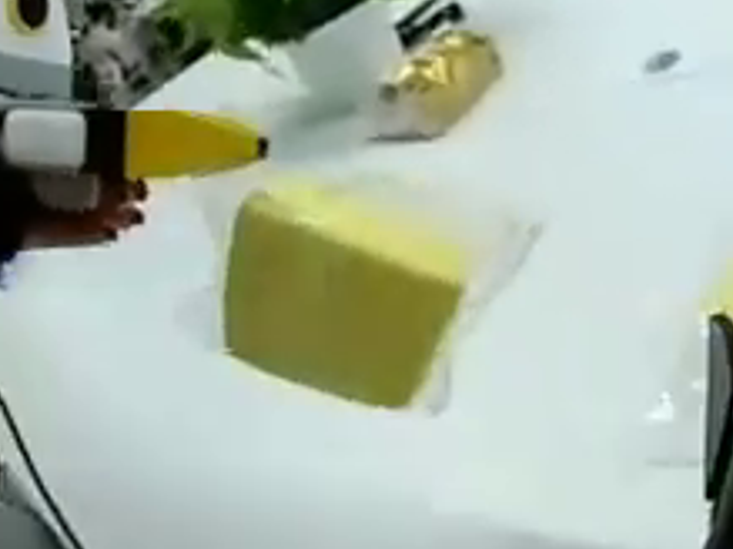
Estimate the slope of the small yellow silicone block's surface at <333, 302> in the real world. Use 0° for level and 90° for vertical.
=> 75°.
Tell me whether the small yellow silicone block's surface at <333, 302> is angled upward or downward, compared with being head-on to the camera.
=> Downward.
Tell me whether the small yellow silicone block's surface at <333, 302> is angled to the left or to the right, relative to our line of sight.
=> To the left.
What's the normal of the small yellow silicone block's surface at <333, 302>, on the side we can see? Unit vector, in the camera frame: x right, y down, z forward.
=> [-0.34, 0.42, -0.84]
